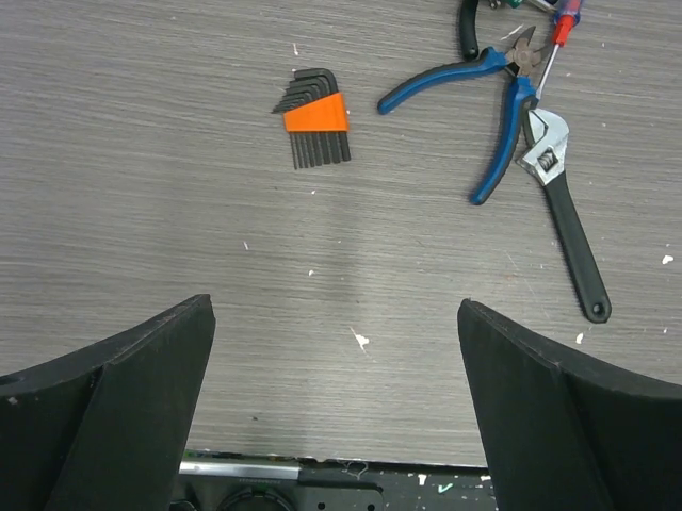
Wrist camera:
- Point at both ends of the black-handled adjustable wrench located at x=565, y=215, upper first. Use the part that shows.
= x=532, y=110 and x=599, y=323
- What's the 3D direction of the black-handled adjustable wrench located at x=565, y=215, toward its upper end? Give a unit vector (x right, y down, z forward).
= [-0.32, -0.95, -0.04]
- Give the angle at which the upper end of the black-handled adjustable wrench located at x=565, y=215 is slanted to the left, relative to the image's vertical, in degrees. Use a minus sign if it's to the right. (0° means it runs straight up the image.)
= 17
